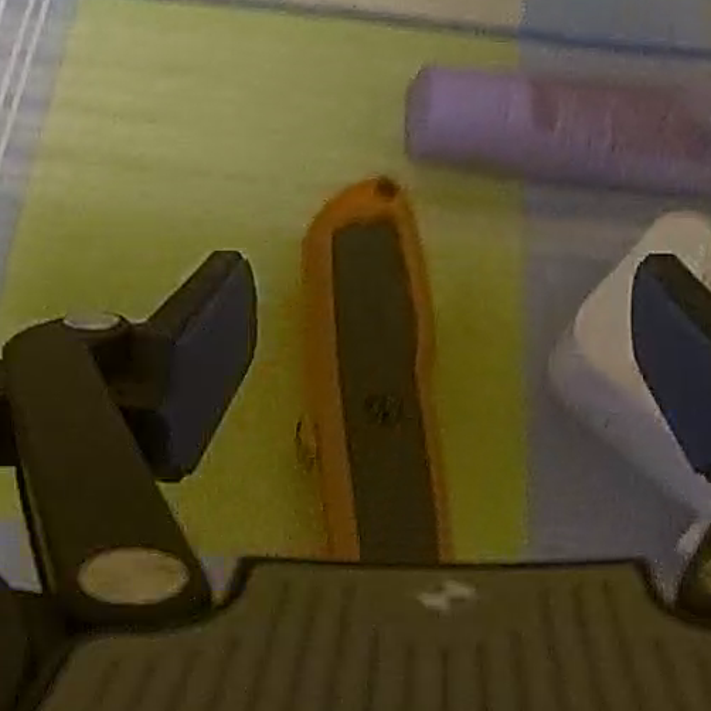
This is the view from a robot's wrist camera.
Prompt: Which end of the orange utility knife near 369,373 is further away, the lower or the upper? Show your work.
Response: Ends: upper 350,179; lower 391,566
Axis, lower to upper (right, down, forward): (-0.09, -0.94, 0.32)
Result: the upper end

